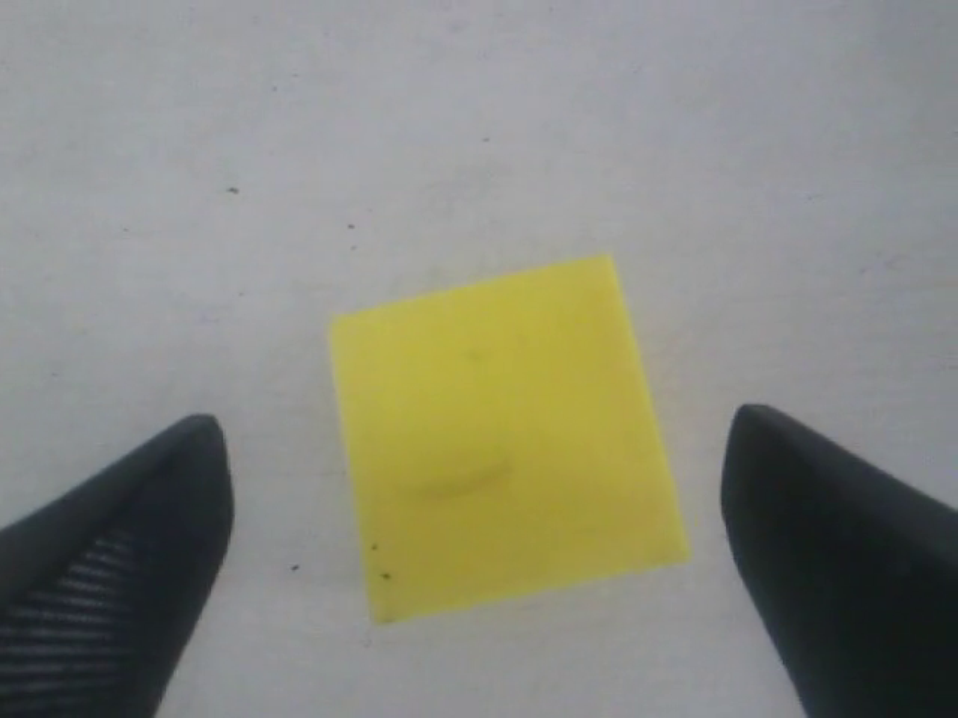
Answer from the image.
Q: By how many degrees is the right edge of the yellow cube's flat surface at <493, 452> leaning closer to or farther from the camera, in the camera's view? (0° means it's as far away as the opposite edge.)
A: 4° closer
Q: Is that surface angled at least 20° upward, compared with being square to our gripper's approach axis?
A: yes
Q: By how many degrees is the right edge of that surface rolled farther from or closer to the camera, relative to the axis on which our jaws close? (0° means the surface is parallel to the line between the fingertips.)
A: 8° closer
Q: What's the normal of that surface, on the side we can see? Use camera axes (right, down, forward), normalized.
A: [-0.09, -0.24, -0.97]
